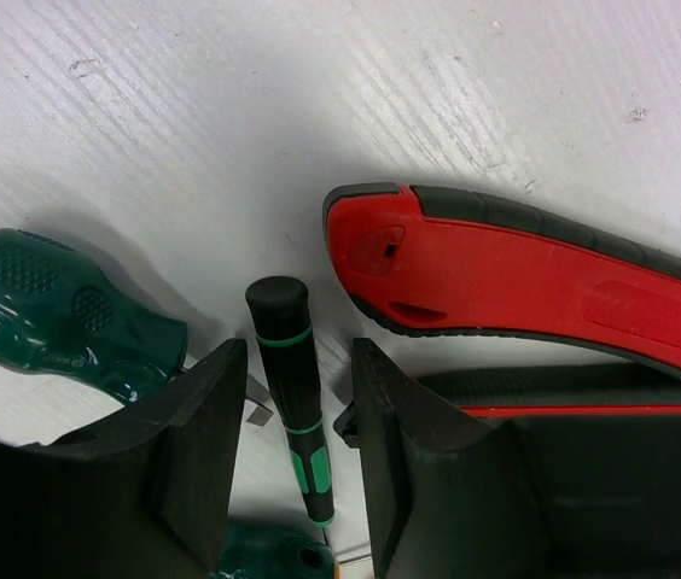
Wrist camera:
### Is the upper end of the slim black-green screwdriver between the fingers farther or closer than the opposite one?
closer

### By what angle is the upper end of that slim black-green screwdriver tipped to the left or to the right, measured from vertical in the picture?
11 deg left

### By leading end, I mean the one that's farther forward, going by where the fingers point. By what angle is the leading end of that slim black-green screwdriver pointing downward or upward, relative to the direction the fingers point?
67 deg up

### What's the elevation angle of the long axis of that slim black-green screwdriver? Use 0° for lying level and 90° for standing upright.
2 deg

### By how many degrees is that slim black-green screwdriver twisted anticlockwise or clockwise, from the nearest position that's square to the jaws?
8 deg anticlockwise

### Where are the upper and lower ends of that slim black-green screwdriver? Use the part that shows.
(273, 275) and (324, 532)

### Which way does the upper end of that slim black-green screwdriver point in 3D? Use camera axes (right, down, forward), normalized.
(-0.11, -0.88, -0.46)

